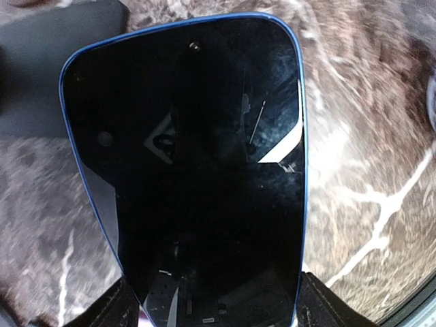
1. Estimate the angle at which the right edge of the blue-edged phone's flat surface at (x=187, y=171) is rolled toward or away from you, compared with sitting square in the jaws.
away from me by 1 deg
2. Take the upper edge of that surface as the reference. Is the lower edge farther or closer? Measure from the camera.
farther
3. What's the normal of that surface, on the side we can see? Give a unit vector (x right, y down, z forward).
[0.03, 0.37, -0.93]
